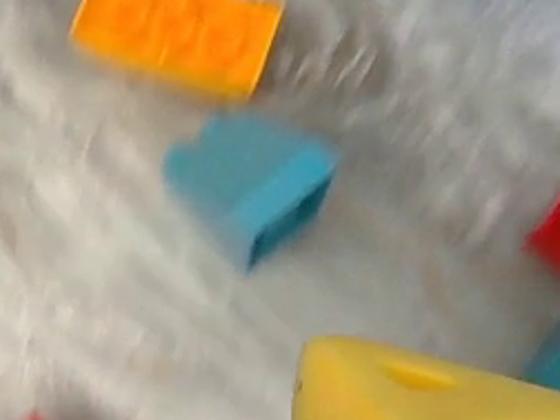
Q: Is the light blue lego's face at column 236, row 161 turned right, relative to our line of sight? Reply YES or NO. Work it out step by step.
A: Normal (right, down, forward): [-0.48, -0.70, -0.53]
Result: NO
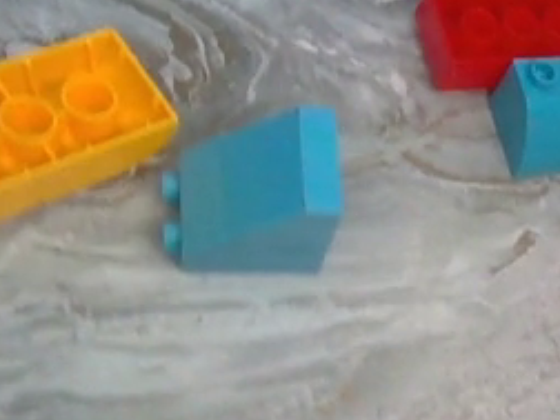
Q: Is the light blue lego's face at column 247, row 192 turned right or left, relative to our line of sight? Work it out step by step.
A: Normal (right, down, forward): [-0.68, -0.24, -0.69]
Result: left
